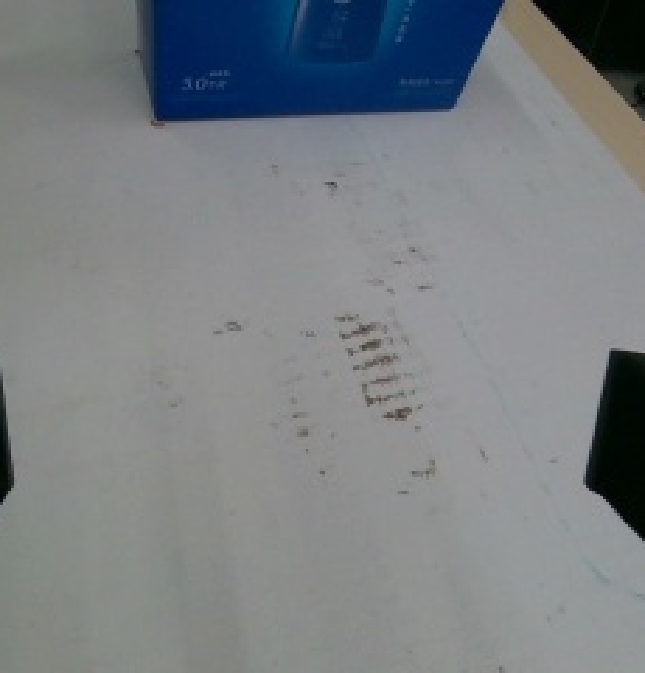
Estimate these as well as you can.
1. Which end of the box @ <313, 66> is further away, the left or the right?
Right.
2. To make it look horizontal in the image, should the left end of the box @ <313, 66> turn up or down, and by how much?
Turn it 1 degree up.
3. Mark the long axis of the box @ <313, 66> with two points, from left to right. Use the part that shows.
<143, 71> and <493, 62>
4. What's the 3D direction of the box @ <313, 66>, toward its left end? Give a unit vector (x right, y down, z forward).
(-0.94, 0.11, -0.32)
